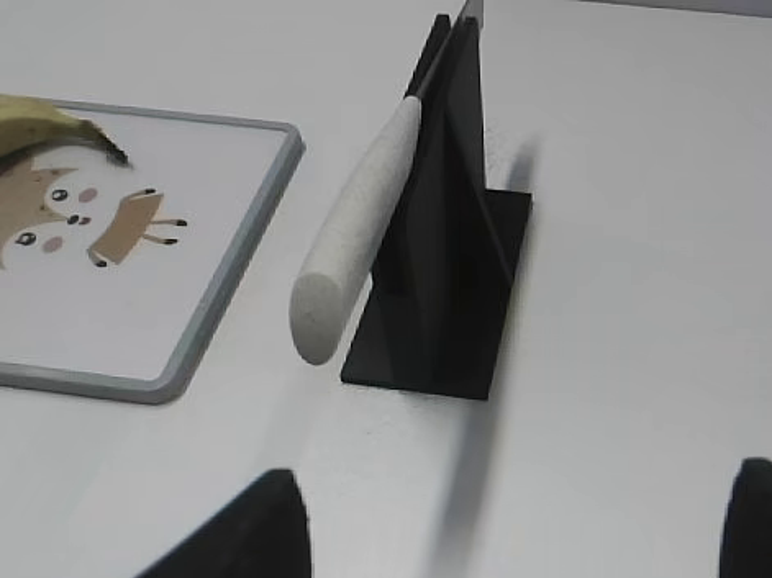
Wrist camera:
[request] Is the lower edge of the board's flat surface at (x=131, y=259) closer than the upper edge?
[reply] yes
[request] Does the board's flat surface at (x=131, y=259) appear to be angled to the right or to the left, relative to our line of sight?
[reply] left
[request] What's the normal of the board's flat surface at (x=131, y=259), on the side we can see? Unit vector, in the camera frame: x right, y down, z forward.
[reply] (-0.12, -0.66, -0.74)
